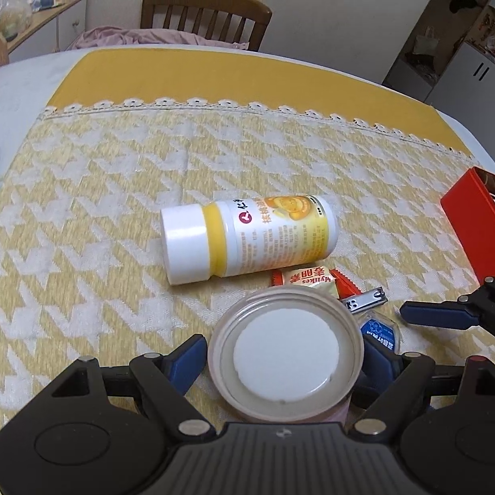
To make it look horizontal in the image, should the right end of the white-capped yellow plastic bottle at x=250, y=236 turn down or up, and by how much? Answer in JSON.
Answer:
{"turn": "down", "degrees": 8}
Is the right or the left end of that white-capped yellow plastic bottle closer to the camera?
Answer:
The left end
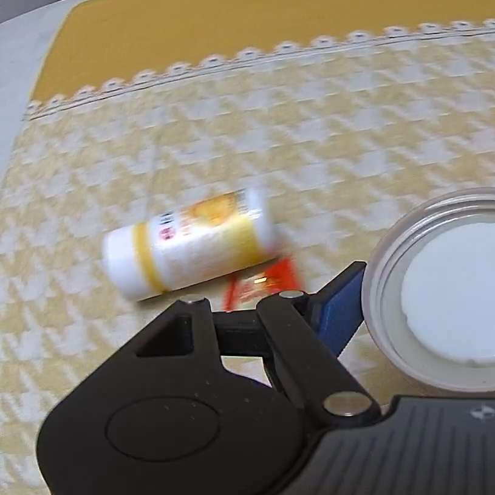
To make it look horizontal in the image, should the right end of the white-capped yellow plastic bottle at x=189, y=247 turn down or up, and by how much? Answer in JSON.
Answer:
{"turn": "down", "degrees": 18}
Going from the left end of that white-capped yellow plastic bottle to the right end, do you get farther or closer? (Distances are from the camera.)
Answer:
Closer
